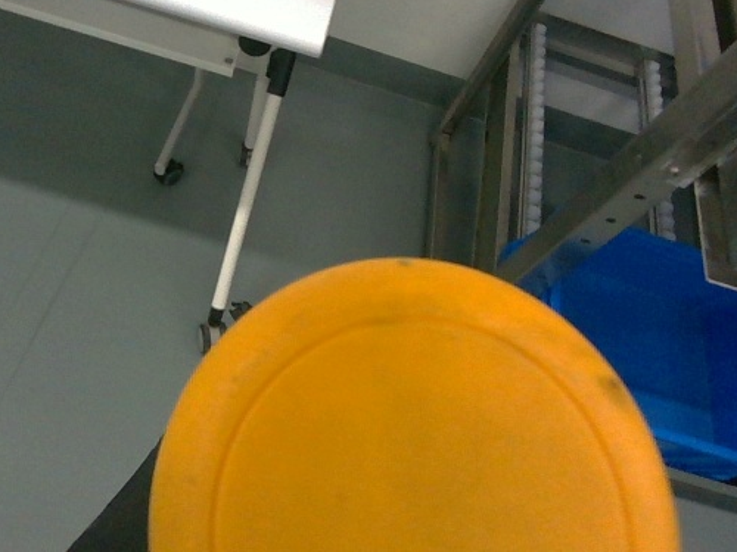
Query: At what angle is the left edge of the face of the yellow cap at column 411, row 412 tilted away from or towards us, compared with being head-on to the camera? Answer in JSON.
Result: {"direction": "towards", "degrees": 9}
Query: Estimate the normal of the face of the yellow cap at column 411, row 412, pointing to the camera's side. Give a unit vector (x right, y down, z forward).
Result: [0.09, -0.30, -0.95]
